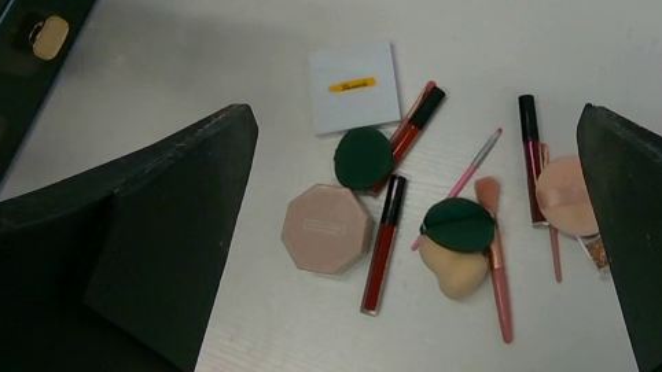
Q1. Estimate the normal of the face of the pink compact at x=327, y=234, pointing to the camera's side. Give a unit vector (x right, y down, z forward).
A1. (-0.25, -0.13, -0.96)

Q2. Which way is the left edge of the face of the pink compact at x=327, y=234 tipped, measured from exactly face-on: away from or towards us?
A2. away from us

